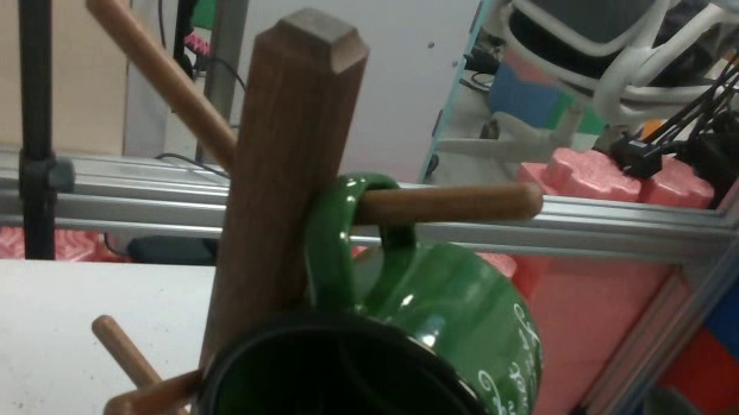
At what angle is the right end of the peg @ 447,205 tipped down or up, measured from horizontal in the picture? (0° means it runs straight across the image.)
Up by 2 deg.
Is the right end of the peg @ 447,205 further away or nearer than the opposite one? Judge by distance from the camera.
Nearer.
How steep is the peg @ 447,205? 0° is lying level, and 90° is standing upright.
35 deg.
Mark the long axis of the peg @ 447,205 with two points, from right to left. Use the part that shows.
542,201 and 355,208
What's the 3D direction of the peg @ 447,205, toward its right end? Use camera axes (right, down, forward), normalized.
(0.86, -0.03, -0.51)
